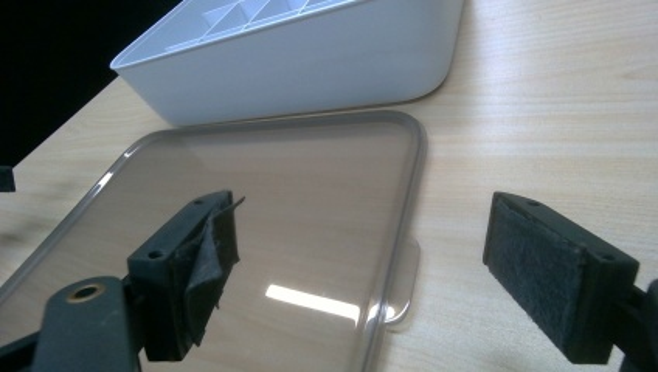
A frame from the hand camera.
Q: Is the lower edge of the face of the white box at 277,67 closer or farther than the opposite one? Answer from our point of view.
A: Farther
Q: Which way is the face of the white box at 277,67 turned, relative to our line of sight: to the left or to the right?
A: Left
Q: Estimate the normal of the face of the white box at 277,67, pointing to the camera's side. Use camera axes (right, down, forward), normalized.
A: [-0.27, 0.84, -0.47]
